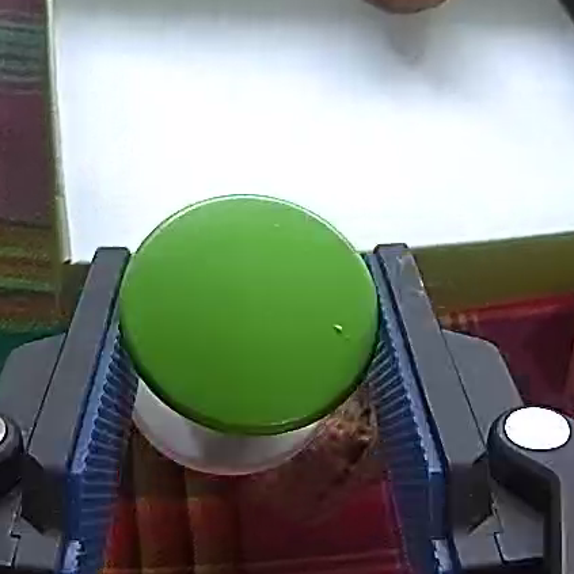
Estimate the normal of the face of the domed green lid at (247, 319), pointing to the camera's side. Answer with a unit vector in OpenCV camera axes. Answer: [0.11, -0.38, -0.92]
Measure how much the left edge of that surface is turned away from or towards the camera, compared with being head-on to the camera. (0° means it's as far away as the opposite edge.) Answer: 4° towards
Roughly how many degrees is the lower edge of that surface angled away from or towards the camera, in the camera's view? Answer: 20° towards
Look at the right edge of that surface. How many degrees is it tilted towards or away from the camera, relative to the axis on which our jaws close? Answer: 3° away
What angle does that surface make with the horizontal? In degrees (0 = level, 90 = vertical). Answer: 9°
